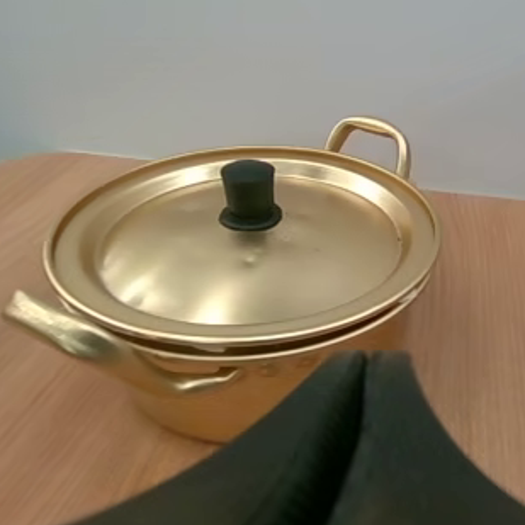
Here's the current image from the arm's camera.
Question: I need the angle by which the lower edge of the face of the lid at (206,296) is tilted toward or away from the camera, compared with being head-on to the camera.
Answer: 54 degrees toward the camera

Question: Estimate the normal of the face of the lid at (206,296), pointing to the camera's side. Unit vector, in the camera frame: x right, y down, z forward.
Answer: x=-0.06, y=-0.83, z=-0.56

